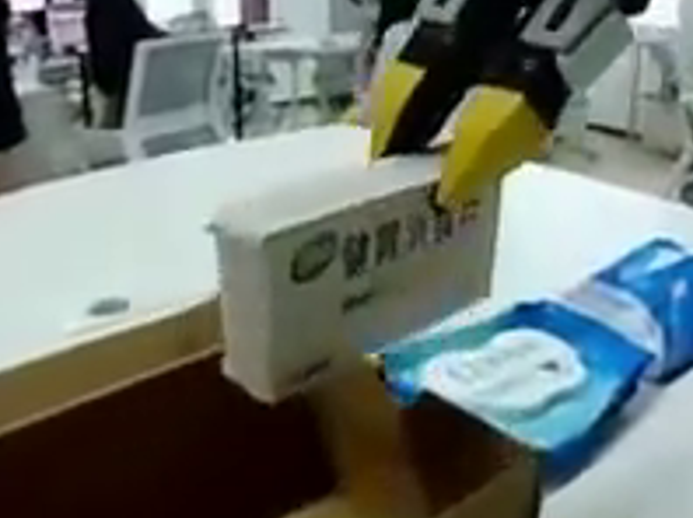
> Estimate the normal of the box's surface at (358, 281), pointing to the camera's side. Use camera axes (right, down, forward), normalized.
[0.66, 0.27, -0.70]
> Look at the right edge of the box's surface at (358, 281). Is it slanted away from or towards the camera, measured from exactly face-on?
Away.
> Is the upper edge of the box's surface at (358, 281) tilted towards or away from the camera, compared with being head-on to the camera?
Towards.
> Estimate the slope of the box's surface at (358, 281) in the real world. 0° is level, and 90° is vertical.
88 degrees.
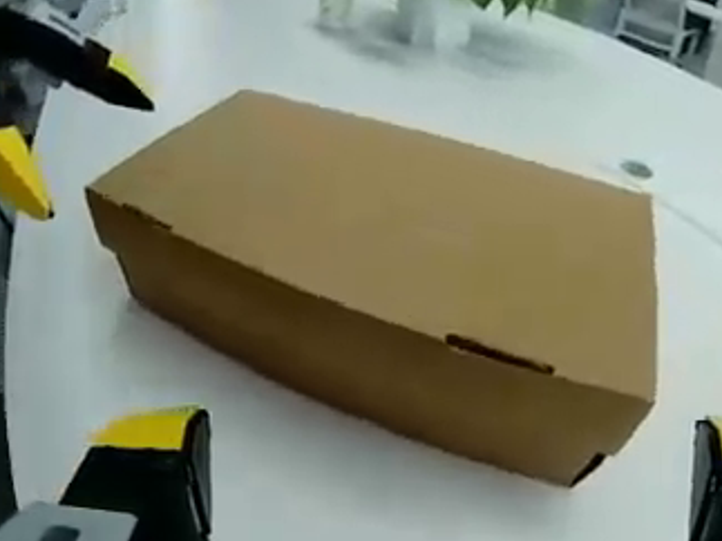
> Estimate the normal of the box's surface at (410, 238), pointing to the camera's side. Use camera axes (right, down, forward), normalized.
[0.01, -0.73, -0.68]
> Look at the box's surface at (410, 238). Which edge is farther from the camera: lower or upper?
Upper.
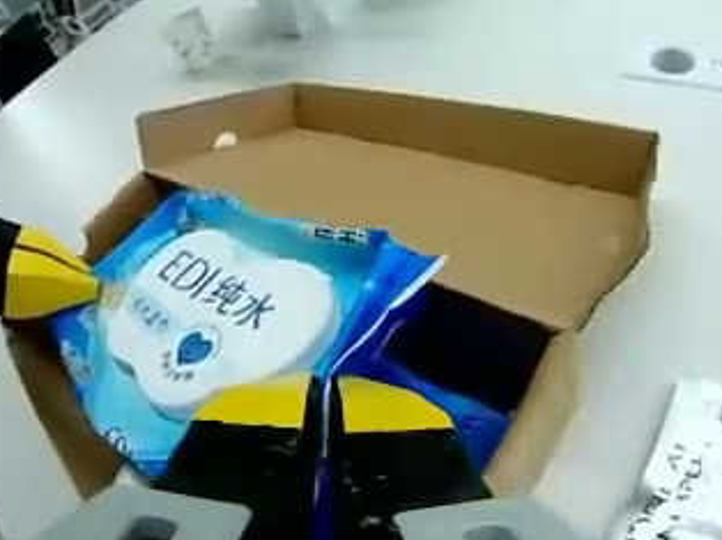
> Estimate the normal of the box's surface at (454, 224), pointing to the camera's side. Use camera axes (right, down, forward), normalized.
[0.01, -0.87, -0.48]
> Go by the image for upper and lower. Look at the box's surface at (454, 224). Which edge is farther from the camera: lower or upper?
Upper.
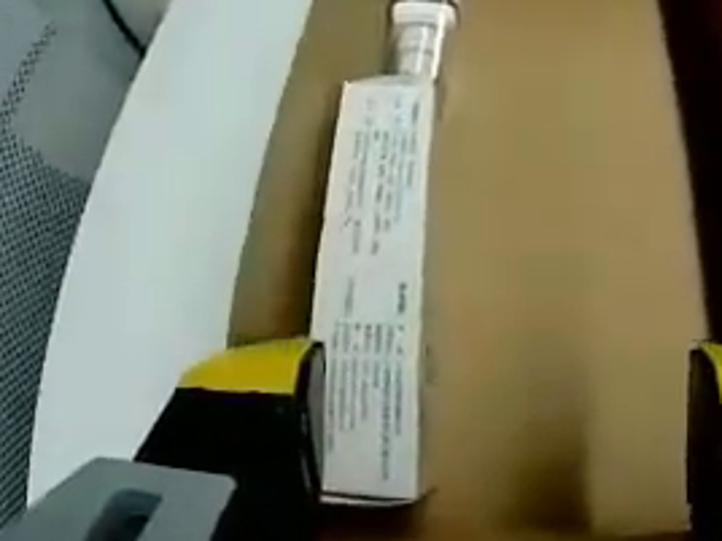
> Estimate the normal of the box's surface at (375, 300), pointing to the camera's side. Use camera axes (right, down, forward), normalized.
[-0.20, -0.29, -0.93]
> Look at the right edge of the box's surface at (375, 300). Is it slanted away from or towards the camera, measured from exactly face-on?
Towards.
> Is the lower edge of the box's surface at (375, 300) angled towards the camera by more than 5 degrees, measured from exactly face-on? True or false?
True.
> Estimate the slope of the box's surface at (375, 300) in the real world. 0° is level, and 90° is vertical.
2 degrees.
